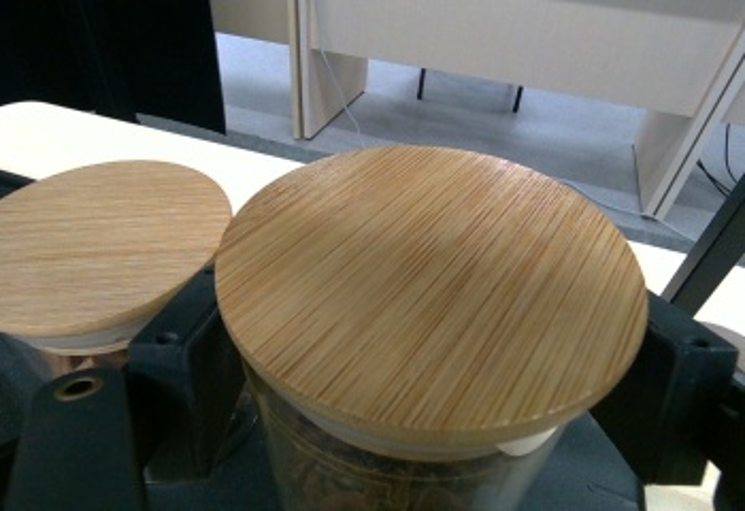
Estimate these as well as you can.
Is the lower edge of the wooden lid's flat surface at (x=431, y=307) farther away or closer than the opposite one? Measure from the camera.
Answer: Closer
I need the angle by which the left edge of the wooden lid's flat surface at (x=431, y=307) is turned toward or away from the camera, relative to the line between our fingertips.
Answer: 0°
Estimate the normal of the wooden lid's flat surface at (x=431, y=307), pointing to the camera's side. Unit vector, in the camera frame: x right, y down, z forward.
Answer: [0.03, -0.74, -0.68]
